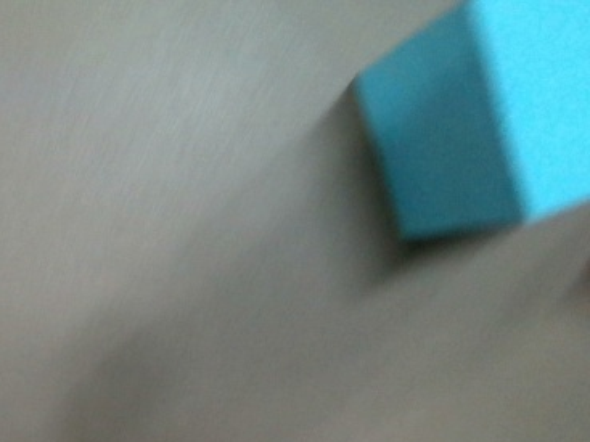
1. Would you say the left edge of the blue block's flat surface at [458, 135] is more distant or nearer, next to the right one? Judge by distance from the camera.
More distant
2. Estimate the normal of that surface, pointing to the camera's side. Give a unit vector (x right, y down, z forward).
x=-0.87, y=0.32, z=-0.37
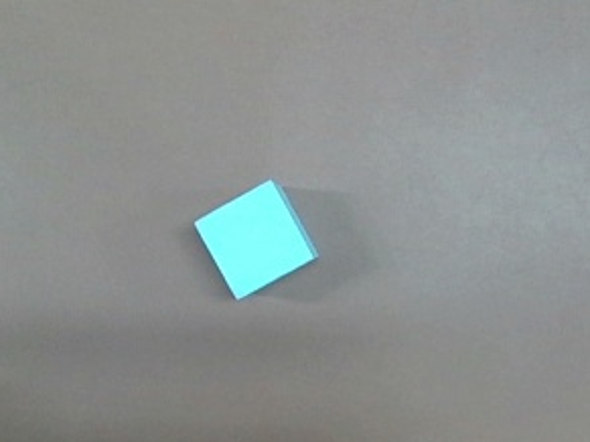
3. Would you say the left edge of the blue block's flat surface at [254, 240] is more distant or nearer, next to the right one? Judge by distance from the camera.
More distant
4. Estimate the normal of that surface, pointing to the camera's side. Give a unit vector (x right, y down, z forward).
x=-0.11, y=-0.03, z=-0.99
